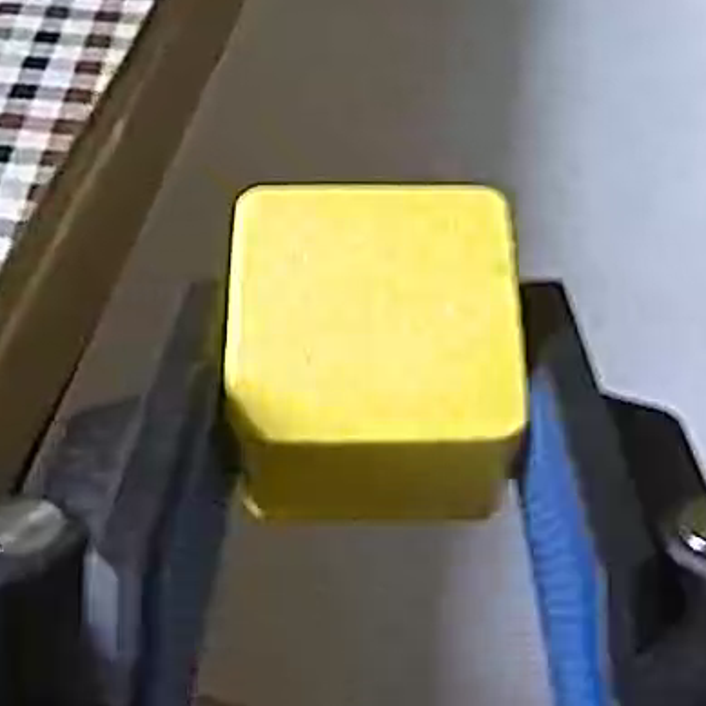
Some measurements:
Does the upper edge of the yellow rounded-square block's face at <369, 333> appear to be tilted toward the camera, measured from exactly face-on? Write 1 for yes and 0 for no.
0
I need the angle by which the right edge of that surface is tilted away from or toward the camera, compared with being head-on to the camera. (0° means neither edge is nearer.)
Toward the camera by 1°.
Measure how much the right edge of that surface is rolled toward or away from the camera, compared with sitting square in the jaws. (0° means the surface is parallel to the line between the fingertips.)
Toward the camera by 2°.
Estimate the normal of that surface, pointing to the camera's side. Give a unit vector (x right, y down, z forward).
(-0.03, -0.41, -0.91)
